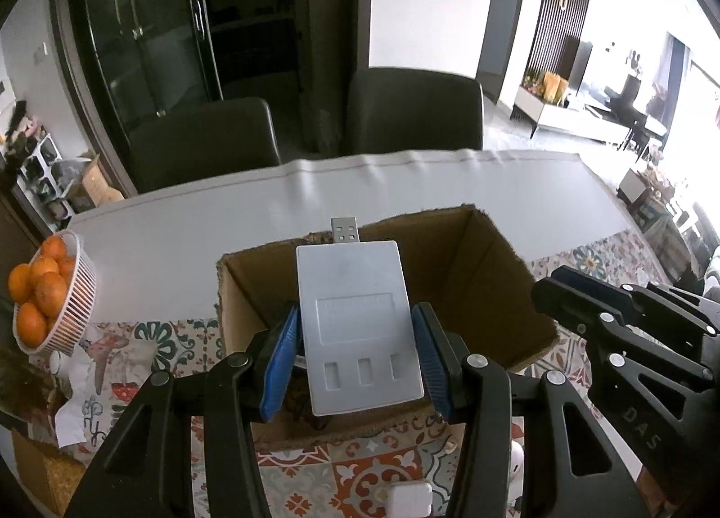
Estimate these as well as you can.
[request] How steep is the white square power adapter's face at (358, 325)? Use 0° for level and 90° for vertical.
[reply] 16 deg
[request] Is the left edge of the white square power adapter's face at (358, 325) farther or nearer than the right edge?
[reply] Nearer
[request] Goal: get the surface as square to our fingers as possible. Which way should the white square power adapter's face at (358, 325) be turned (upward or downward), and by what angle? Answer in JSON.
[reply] {"turn": "down", "degrees": 39}
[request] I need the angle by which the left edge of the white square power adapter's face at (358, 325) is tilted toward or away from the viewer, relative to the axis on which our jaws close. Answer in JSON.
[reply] {"direction": "toward", "degrees": 9}
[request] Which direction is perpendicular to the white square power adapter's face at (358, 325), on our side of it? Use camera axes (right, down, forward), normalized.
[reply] x=0.19, y=-0.33, z=-0.93
